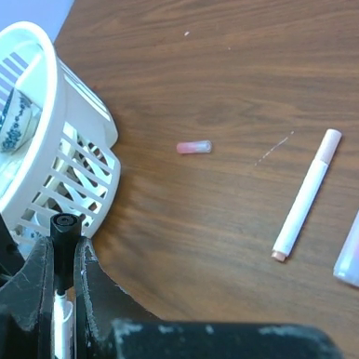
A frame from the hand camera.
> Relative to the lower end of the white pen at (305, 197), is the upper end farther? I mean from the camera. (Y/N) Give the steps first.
Ends: upper (334, 129); lower (277, 260)
Axis, lower to upper (right, down, forward): (0.39, -0.90, 0.21)
Result: Y
